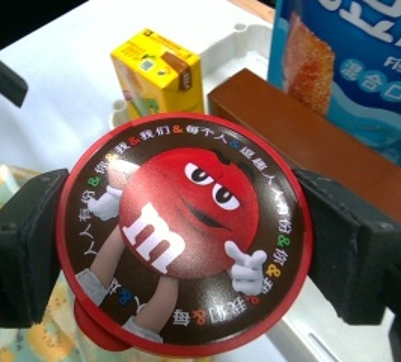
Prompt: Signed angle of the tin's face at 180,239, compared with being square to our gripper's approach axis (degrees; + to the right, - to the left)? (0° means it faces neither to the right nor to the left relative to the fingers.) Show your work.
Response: Normal (right, down, forward): [0.15, -0.39, -0.91]
Fingers: [-0.12, -0.31, 0.94]
Result: 2

